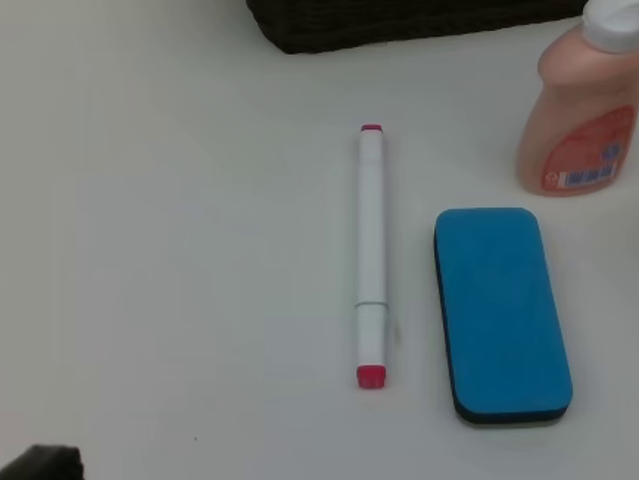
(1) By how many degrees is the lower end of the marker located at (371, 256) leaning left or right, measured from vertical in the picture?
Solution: 0 degrees
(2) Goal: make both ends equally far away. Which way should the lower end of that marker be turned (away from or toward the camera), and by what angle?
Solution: turn it 39 degrees away from the camera
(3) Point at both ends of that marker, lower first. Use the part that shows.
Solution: (372, 387) and (370, 125)
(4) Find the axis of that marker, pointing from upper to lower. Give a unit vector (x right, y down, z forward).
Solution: [-0.03, 0.78, -0.62]
